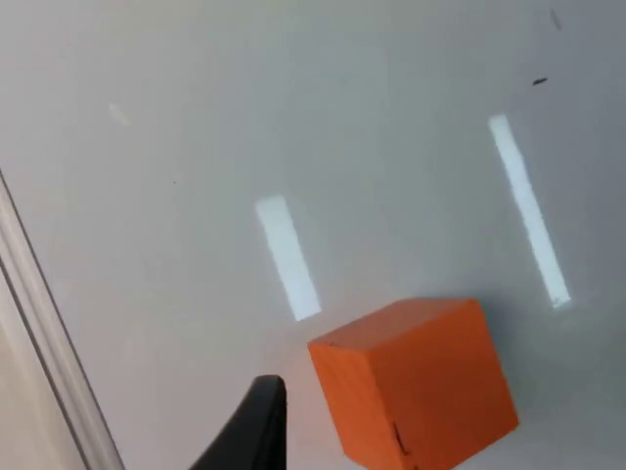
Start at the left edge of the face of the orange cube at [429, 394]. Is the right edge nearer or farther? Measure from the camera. Farther.
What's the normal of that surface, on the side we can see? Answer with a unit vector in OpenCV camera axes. x=0.40, y=-0.19, z=-0.90
